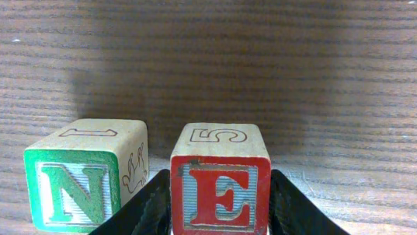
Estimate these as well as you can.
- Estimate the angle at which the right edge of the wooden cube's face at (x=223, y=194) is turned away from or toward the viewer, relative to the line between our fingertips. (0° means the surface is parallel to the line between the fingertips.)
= 1 degree toward the viewer
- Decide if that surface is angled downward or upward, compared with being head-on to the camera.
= downward
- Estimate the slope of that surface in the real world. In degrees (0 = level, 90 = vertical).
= 4 degrees
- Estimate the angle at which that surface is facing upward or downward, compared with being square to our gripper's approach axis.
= 18 degrees upward
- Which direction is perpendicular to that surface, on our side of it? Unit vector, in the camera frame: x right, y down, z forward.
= [-0.05, 0.23, -0.97]
